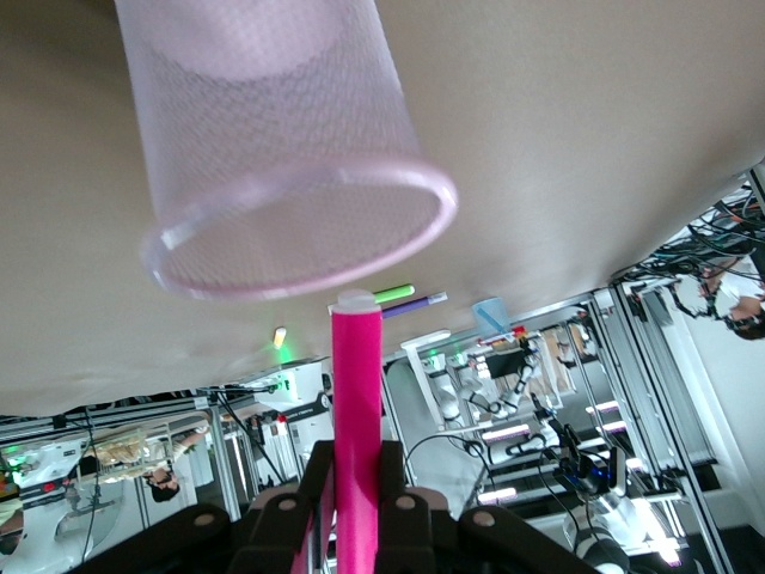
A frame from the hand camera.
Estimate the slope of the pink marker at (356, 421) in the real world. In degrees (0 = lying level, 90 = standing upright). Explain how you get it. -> Ends: upper (356, 289); lower (357, 573)
Axis, lower to upper (right, down, forward): (0.01, -0.99, -0.13)
Up: (0.28, 0.94, -0.20)
Result: 64°
